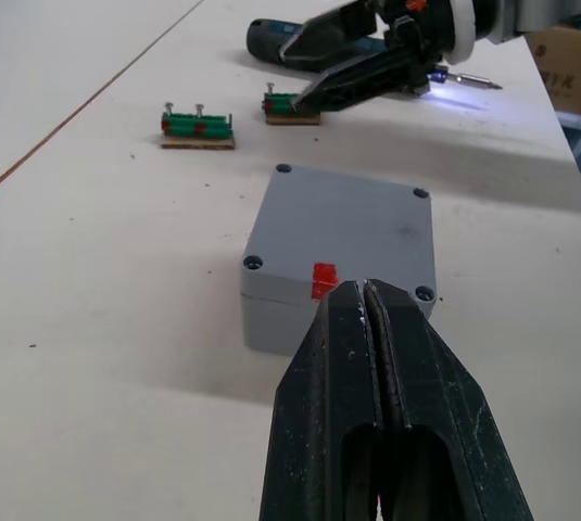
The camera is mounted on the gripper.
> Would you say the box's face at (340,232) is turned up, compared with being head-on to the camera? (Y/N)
Y
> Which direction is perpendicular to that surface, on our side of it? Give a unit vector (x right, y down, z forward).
[0.06, -0.66, -0.75]
